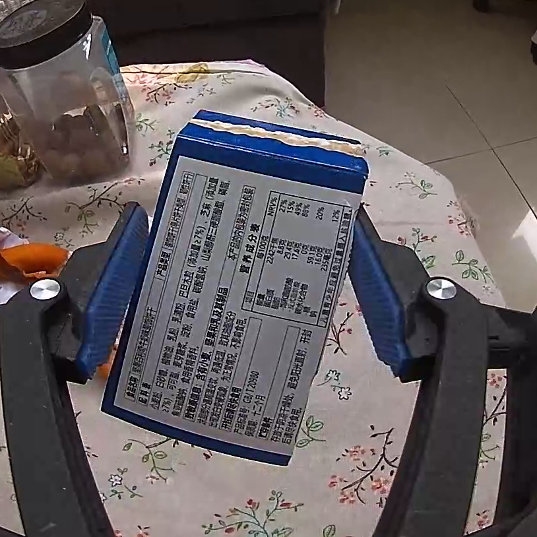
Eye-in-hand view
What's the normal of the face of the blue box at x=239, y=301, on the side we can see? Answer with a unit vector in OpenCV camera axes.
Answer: [-0.04, -0.08, -1.00]
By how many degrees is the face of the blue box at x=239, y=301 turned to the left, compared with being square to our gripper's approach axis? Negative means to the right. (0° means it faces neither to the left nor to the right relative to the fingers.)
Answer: 7
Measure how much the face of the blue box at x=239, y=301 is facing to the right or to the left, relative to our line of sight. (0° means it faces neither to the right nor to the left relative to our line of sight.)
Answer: to the left by 6°
